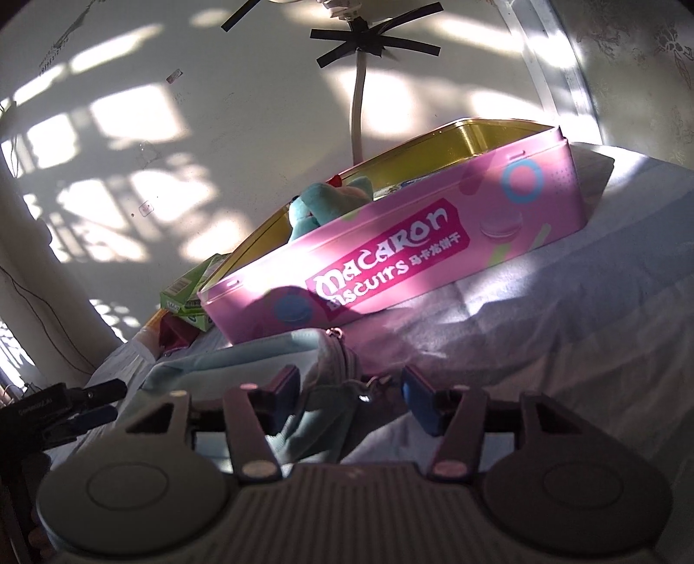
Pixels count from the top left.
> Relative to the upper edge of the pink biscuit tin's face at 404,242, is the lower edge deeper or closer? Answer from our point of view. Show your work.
Normal (right, down, forward): [-0.10, 0.48, -0.87]
Result: Deeper
